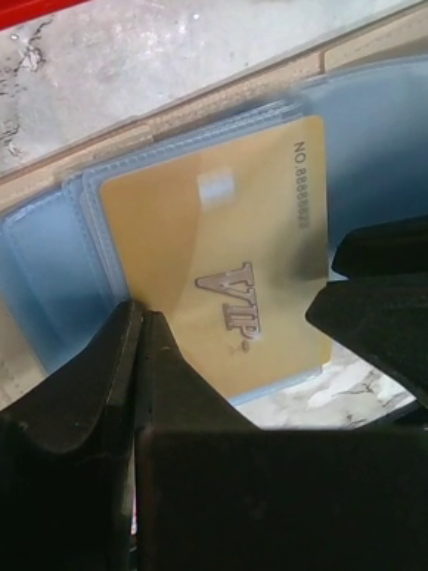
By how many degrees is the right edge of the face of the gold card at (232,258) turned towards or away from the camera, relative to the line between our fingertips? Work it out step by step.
Normal (right, down, forward): [0.36, 0.55, -0.75]
Line between the fingertips: [1.00, -0.01, 0.09]
Result: Away from the camera by 17°
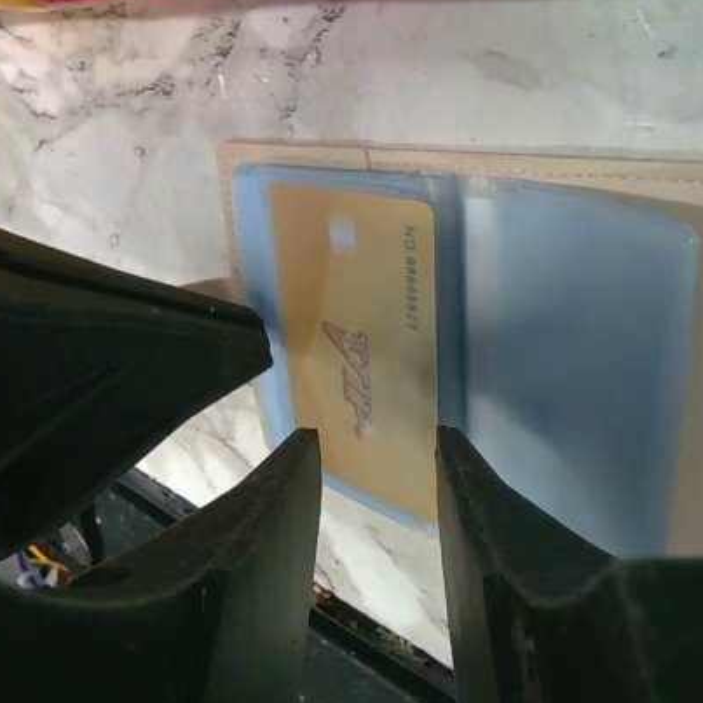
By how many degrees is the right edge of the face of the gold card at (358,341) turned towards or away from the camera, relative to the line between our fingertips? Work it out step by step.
Normal (right, down, forward): [-0.67, 0.35, -0.66]
Line between the fingertips: [1.00, -0.01, -0.08]
Result: Towards the camera by 38°
